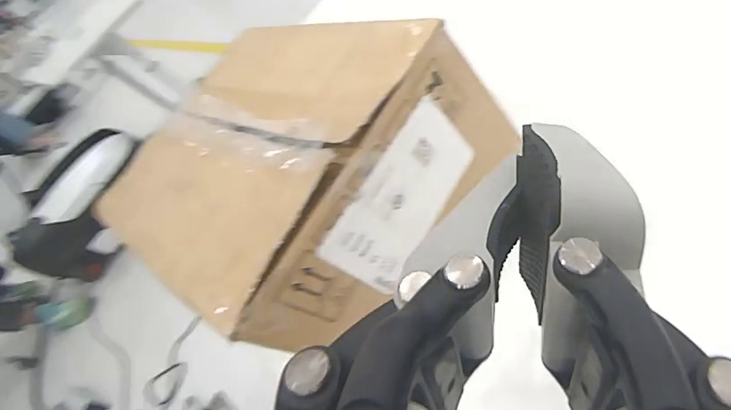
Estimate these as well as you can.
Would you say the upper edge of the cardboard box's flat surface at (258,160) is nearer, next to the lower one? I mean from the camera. Nope.
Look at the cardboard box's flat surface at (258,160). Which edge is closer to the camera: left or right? Right.
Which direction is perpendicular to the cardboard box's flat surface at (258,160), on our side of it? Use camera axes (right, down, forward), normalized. (-0.65, -0.45, -0.61)
